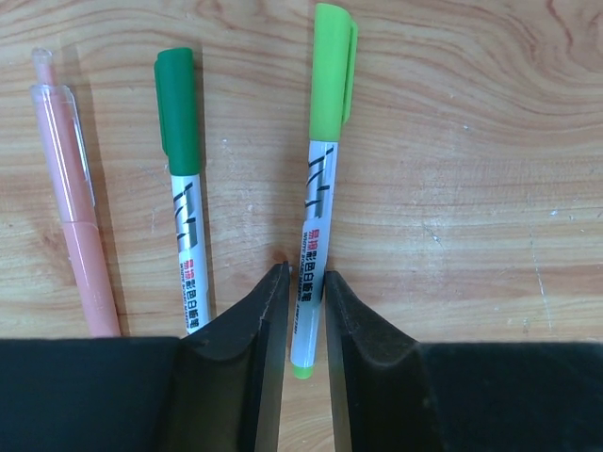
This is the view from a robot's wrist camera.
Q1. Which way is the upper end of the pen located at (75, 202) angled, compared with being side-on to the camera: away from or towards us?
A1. Towards

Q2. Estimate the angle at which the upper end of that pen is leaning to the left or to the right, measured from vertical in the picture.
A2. 12° left

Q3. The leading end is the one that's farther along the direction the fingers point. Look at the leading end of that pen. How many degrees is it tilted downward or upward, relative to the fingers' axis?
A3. 60° up

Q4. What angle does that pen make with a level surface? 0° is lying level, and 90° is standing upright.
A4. 2°

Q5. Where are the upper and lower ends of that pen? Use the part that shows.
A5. (41, 49) and (105, 339)

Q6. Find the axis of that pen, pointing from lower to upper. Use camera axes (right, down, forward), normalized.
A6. [0.00, -0.94, -0.33]

